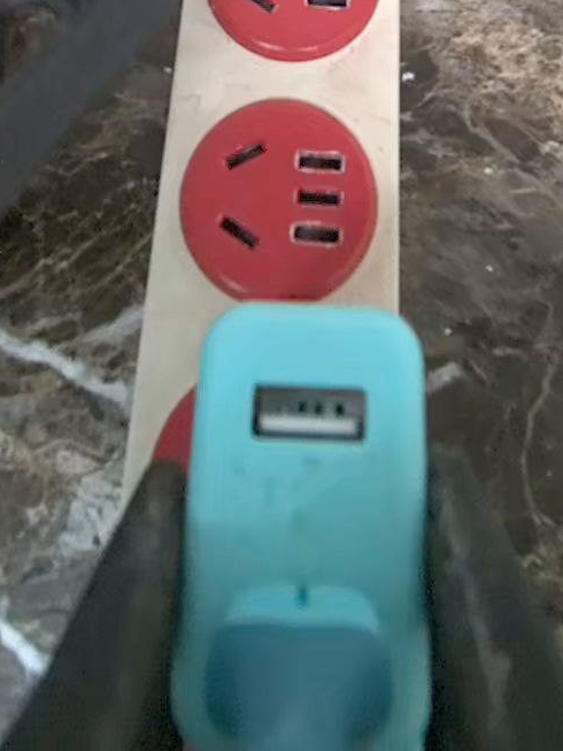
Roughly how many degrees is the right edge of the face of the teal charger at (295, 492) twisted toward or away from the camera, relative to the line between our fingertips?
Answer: 0 deg
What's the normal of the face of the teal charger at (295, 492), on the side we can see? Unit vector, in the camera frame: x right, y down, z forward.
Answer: (-0.02, -0.14, -0.99)
